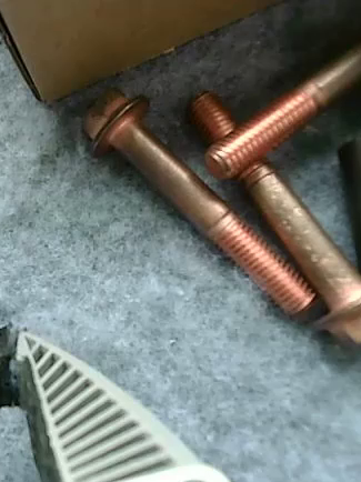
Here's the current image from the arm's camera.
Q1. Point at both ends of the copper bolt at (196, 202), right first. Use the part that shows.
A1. (307, 308) and (95, 104)

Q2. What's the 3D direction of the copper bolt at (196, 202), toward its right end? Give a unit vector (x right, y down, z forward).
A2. x=0.70, y=0.72, z=-0.04

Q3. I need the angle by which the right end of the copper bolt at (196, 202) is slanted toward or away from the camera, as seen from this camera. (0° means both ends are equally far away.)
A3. 4° toward

